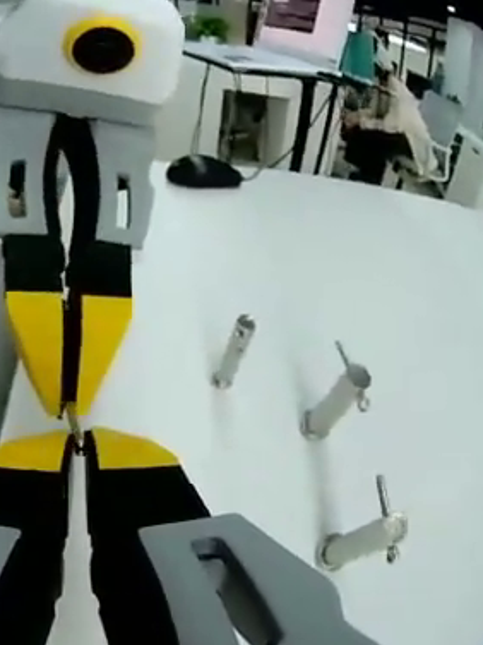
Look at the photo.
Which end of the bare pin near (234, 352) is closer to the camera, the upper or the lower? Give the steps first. Ends: lower (218, 388); upper (249, 315)
Axis, upper to lower (right, down, forward): x=-0.27, y=0.68, z=0.68
Result: the upper end
